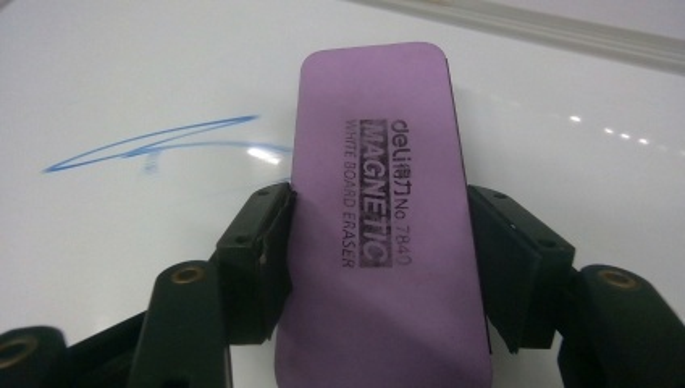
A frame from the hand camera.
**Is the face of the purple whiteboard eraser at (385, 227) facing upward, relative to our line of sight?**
yep

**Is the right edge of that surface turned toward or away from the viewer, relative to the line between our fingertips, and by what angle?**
toward the viewer by 8°

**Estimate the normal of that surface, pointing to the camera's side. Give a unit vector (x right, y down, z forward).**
(-0.13, -0.36, -0.92)

